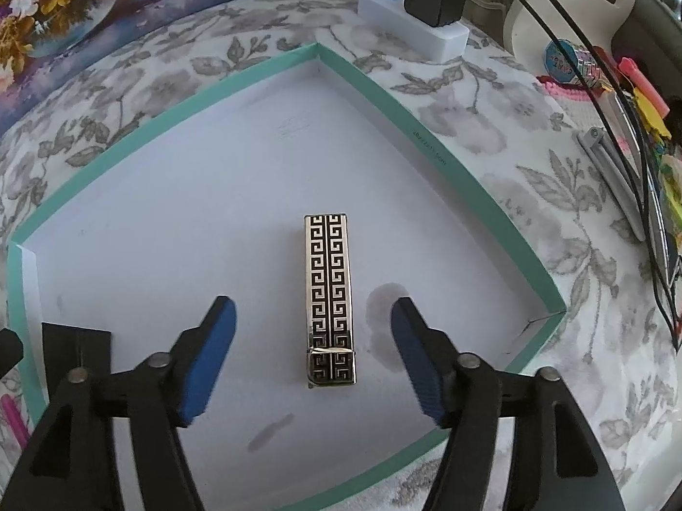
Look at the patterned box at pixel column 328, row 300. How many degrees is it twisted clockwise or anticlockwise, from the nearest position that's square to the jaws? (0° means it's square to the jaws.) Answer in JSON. {"direction": "anticlockwise", "degrees": 3}
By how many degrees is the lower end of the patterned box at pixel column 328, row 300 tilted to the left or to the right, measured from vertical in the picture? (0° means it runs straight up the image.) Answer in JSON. {"direction": "right", "degrees": 4}
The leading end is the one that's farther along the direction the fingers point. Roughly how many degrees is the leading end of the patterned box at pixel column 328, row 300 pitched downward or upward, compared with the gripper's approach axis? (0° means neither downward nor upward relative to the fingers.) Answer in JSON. {"direction": "up", "degrees": 50}
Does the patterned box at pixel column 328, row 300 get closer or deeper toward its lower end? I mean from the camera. Closer
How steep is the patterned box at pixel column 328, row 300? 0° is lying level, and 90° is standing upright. 0°
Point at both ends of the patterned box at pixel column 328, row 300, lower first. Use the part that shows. column 333, row 386 and column 323, row 214
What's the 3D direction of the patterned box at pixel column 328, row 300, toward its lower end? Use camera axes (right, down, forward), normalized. (0.08, 0.94, -0.32)
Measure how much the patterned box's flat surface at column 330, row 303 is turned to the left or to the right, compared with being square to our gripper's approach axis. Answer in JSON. {"direction": "left", "degrees": 6}
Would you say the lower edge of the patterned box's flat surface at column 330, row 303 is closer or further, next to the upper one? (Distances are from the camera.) Closer
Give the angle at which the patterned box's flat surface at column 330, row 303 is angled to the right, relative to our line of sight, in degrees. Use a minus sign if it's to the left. 0
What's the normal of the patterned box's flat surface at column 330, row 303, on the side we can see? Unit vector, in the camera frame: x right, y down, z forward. (0.02, -0.32, -0.95)
